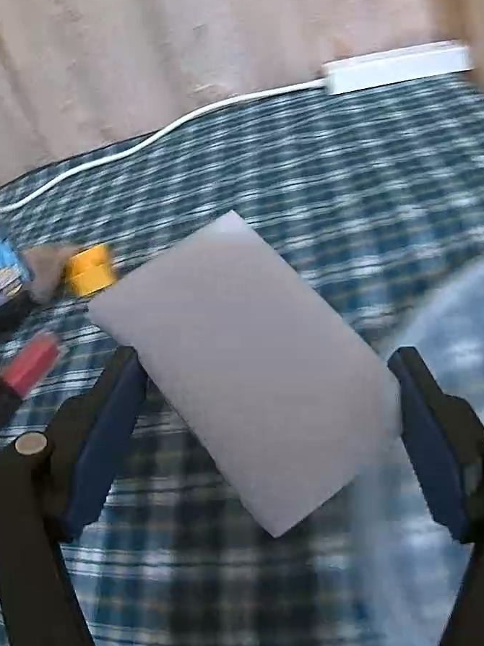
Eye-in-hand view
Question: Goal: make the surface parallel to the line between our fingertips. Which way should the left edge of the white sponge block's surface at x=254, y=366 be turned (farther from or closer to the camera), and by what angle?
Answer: turn it 8 degrees closer to the camera

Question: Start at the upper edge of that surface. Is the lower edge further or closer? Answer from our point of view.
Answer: closer

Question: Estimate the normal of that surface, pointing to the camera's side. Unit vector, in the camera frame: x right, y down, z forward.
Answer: x=-0.17, y=-0.40, z=-0.90

